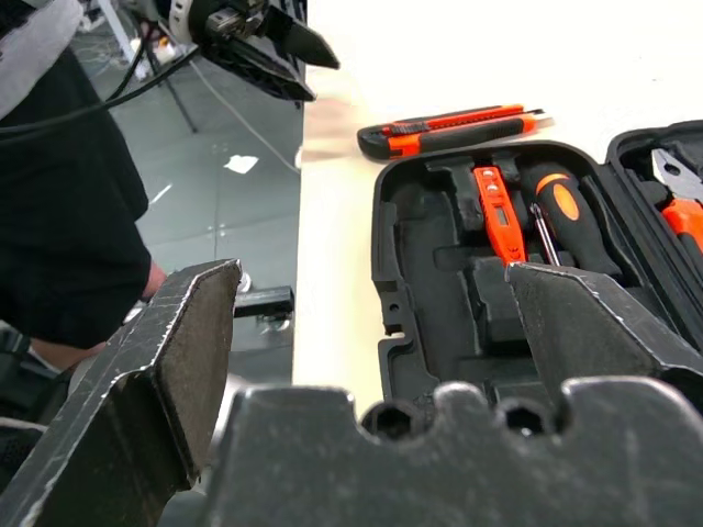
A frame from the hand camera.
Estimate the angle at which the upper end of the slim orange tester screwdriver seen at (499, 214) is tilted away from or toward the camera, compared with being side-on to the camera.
Away from the camera by 41°.

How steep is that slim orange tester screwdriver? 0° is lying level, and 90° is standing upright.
3°.

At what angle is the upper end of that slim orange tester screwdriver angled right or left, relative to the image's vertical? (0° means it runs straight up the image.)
Left by 17°.

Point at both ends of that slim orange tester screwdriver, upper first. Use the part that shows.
(484, 165) and (515, 264)

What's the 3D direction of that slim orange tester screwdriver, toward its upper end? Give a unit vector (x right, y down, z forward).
(-0.02, -0.80, 0.60)

